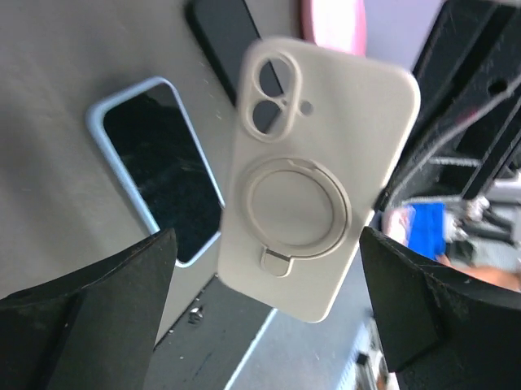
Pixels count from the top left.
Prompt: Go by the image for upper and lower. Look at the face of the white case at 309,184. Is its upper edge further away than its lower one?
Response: no

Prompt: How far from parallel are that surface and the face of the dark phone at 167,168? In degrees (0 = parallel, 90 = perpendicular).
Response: 75°

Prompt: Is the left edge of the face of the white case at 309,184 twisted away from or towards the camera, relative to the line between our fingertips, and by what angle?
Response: away from the camera by 19°

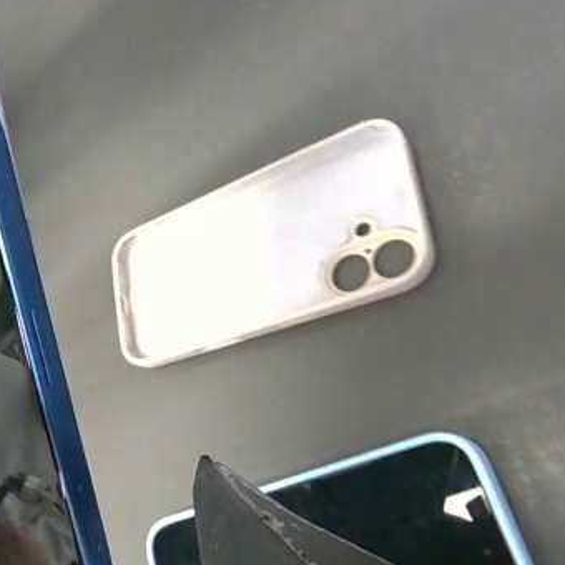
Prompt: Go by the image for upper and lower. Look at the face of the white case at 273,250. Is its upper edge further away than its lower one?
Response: yes

